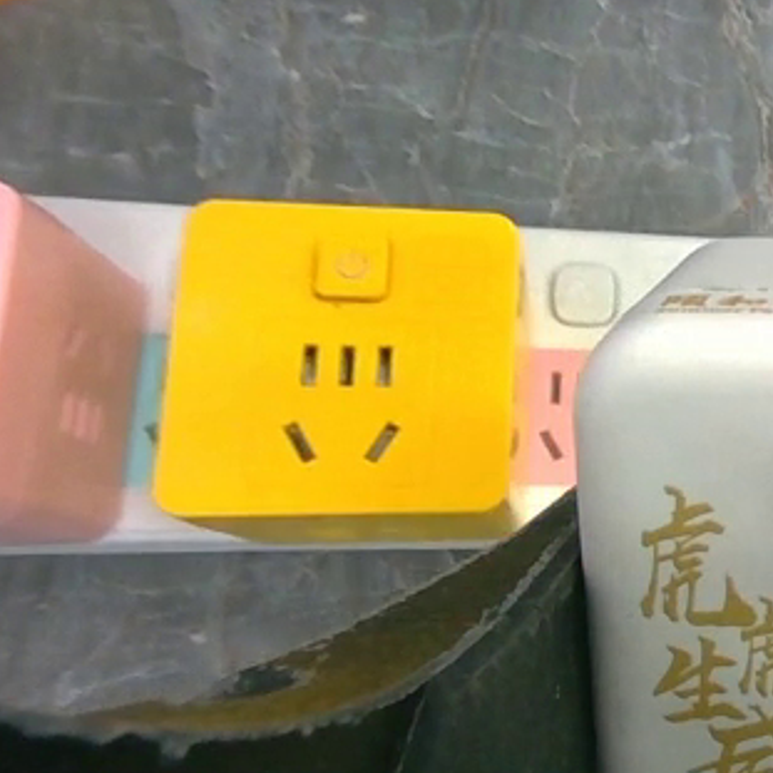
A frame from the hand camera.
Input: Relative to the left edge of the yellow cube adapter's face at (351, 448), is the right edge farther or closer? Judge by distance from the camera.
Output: closer
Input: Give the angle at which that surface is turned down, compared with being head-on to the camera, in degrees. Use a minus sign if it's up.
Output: -9
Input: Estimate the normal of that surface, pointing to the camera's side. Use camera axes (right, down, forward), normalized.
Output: x=-0.15, y=-0.21, z=-0.97
